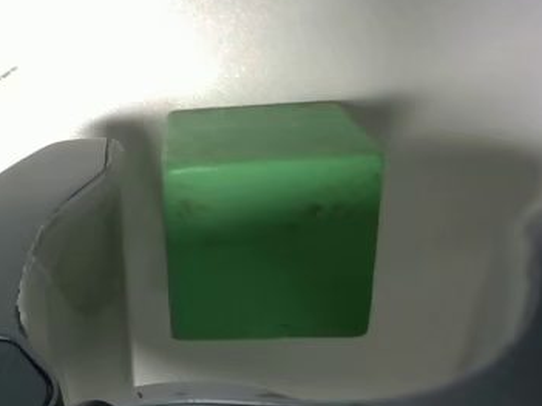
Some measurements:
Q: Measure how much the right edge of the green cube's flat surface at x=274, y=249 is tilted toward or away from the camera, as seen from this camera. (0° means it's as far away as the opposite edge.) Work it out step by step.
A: Normal (right, down, forward): [0.11, 0.37, -0.92]
Result: 7 deg away
